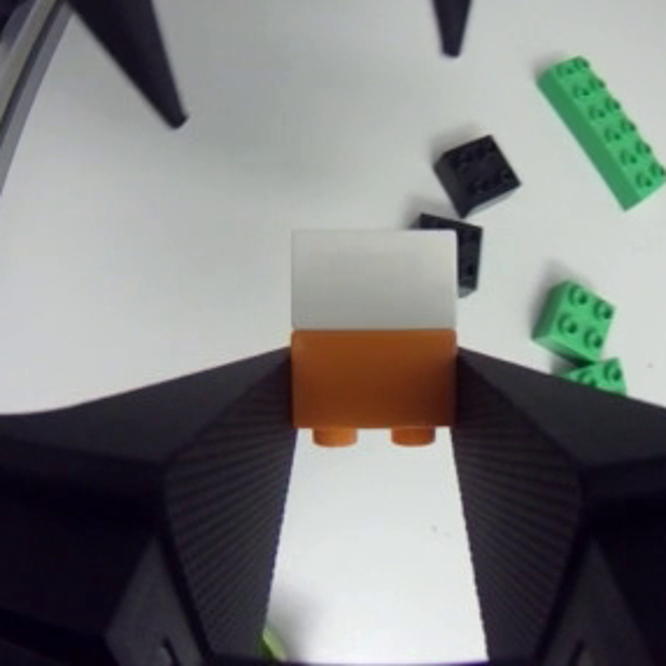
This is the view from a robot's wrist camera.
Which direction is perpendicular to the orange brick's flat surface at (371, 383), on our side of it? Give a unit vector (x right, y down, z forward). [-0.05, 0.03, -1.00]
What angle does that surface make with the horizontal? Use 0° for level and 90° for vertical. 13°
